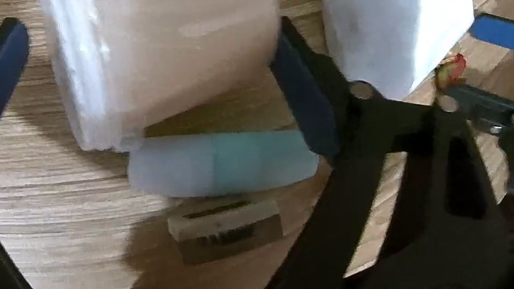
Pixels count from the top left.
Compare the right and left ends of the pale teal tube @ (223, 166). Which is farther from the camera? The right end.
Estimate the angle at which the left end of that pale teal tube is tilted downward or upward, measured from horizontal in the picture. Downward by 4°.
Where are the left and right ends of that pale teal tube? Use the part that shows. (128, 166) and (317, 154)
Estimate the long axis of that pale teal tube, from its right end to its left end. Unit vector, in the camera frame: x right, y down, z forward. x=-0.92, y=0.05, z=-0.39
